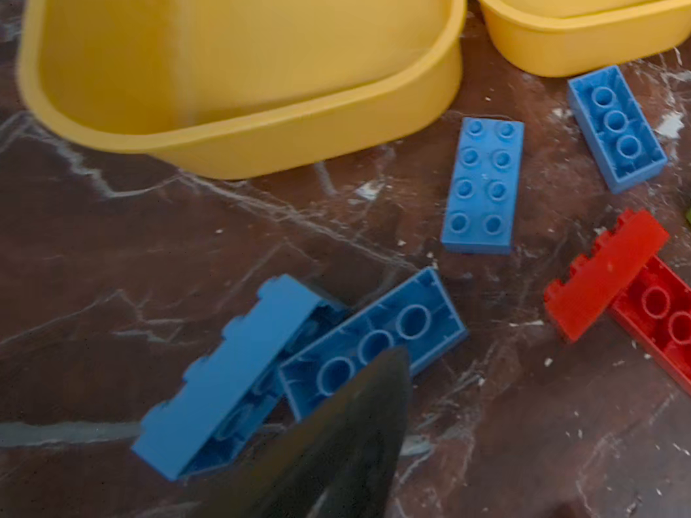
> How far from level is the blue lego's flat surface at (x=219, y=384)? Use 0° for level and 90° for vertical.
2°
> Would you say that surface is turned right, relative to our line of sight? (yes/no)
no
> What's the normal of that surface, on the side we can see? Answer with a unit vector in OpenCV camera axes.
[-0.36, -0.24, -0.90]
